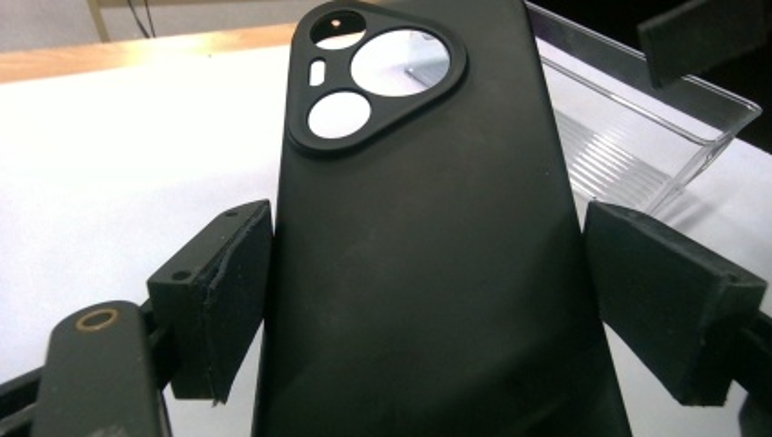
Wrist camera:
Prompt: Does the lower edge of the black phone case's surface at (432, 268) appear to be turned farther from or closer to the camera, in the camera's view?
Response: closer to the camera

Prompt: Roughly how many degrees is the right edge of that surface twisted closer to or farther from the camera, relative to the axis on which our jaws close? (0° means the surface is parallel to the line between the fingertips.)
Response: 5 degrees closer to the camera

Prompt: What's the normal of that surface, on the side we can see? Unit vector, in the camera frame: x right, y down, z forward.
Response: (-0.08, -0.35, -0.93)

